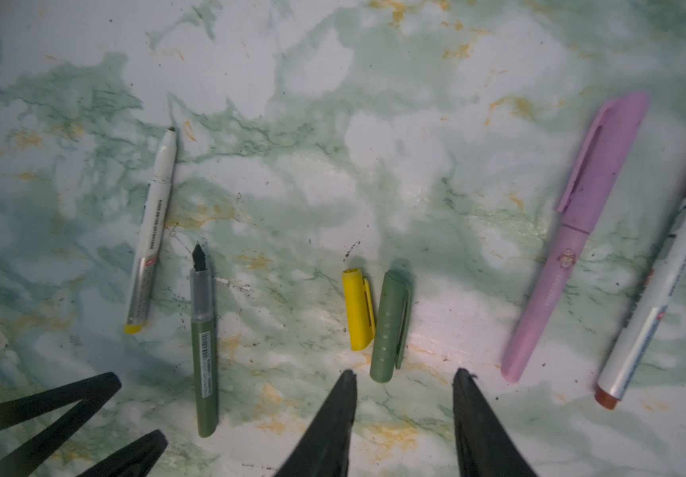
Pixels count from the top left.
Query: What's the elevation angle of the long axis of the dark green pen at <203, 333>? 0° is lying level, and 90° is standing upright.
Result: 0°.
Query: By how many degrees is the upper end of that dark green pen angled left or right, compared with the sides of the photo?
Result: Left by 3°.
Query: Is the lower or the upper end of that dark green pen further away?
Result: Lower.
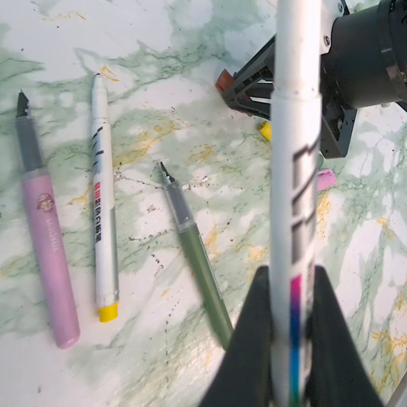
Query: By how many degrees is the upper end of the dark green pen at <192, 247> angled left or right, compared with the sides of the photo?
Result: Left by 19°.
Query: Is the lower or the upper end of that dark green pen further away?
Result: Lower.
